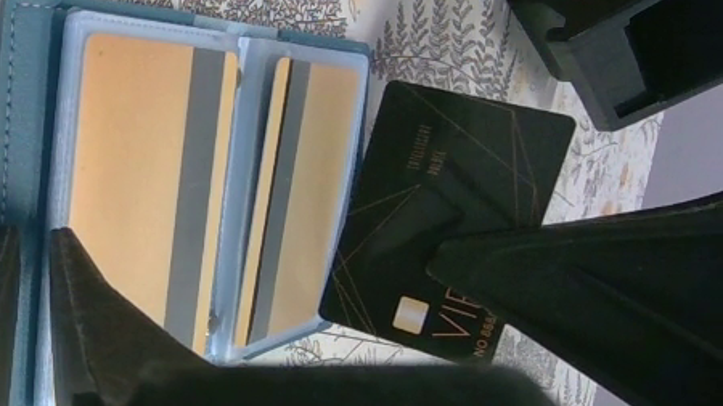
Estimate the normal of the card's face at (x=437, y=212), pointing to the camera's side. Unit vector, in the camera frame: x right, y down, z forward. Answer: (-0.07, 0.10, -0.99)
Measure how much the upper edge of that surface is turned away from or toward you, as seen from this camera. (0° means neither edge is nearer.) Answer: 6° toward me
